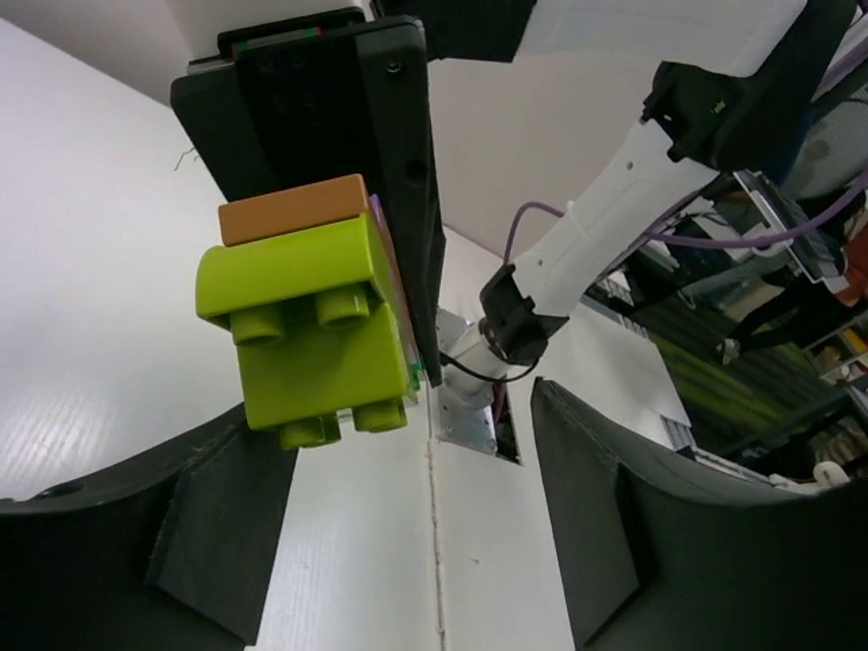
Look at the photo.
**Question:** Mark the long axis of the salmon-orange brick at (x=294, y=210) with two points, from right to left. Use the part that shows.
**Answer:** (x=366, y=192) and (x=218, y=229)

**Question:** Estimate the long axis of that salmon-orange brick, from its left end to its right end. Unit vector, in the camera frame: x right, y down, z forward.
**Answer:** x=0.97, y=-0.24, z=-0.01

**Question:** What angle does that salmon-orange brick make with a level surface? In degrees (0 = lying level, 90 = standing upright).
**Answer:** 45°

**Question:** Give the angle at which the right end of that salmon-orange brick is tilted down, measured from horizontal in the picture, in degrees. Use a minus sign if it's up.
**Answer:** -14

